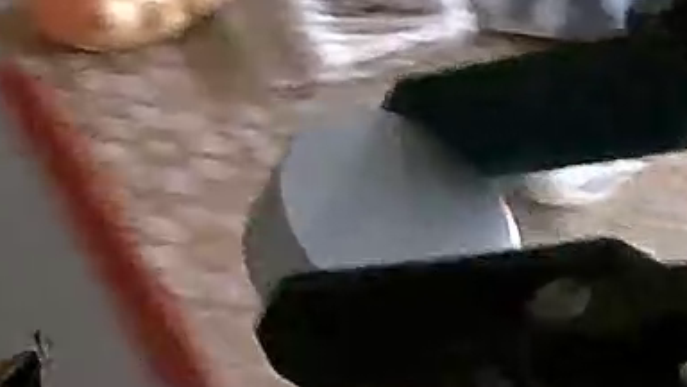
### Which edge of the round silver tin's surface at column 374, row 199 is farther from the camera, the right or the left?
right

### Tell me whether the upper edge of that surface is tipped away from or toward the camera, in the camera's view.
away

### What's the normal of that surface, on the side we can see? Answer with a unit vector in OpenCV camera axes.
x=0.36, y=-0.63, z=-0.69

